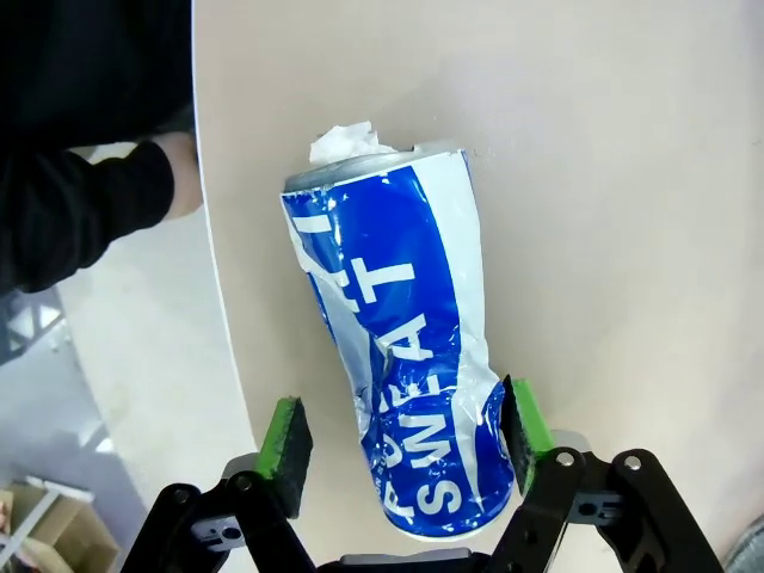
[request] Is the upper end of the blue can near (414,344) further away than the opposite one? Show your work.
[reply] Ends: upper (372,153); lower (454,535)
Axis, lower to upper (right, down, forward): (-0.22, -0.94, -0.27)
Result: No
